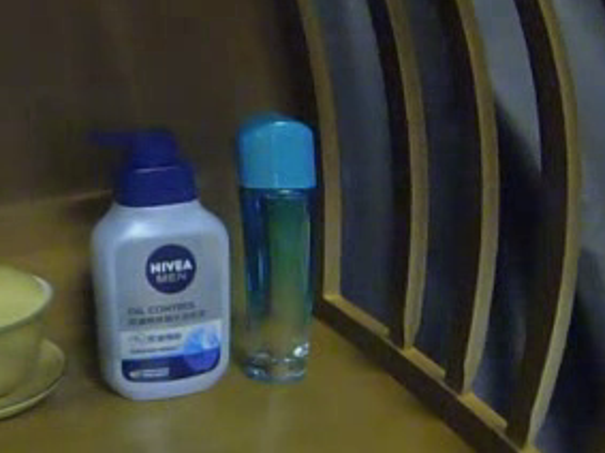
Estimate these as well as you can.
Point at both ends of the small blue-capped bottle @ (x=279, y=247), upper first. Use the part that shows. (x=272, y=114) and (x=270, y=381)
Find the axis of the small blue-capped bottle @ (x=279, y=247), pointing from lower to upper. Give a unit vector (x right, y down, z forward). (0.05, -0.95, -0.31)
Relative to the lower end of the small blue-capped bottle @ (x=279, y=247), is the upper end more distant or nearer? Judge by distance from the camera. Nearer.
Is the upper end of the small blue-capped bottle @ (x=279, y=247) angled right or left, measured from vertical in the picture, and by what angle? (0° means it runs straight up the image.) Right by 1 deg.
